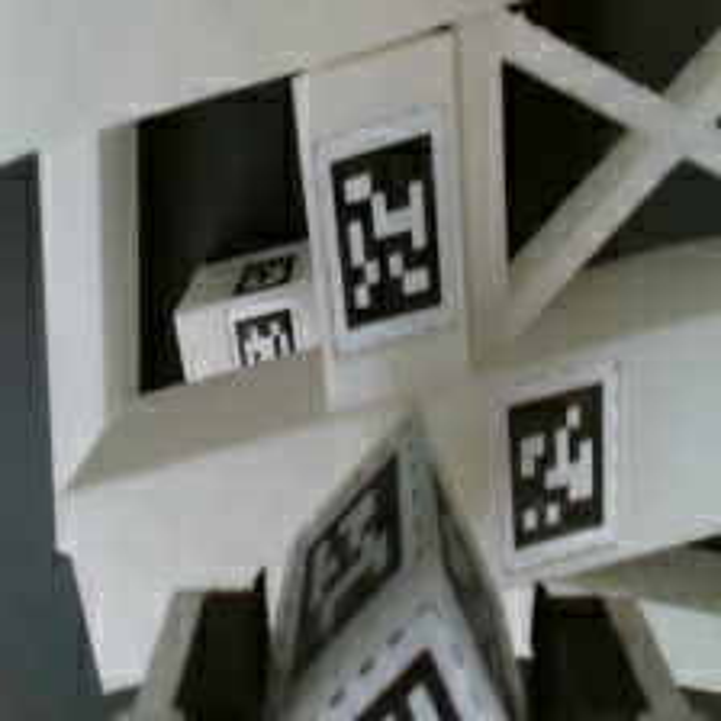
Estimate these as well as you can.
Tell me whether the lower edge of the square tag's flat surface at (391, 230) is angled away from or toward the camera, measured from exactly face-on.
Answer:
Away.
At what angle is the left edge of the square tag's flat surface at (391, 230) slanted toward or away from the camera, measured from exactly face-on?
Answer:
3 degrees toward.
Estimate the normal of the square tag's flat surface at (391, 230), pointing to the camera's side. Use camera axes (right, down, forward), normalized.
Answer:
[0.00, 0.32, -0.95]
